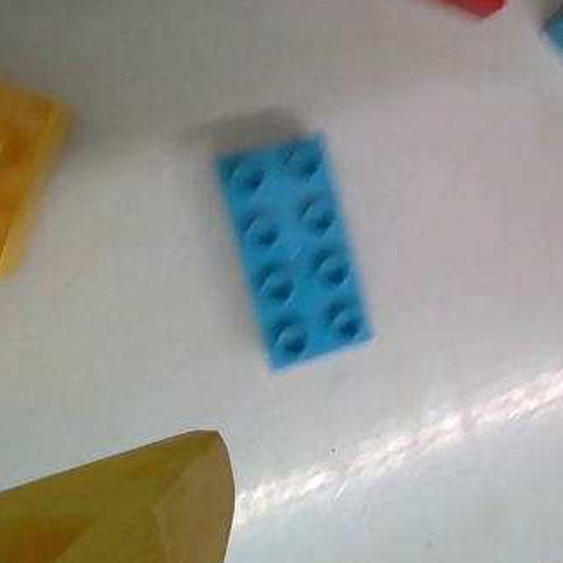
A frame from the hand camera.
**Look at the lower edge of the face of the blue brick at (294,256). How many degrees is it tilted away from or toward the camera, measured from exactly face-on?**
6 degrees away from the camera

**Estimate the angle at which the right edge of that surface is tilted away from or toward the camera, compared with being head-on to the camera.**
7 degrees away from the camera

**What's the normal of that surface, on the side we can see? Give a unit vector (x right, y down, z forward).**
x=0.11, y=0.14, z=-0.98

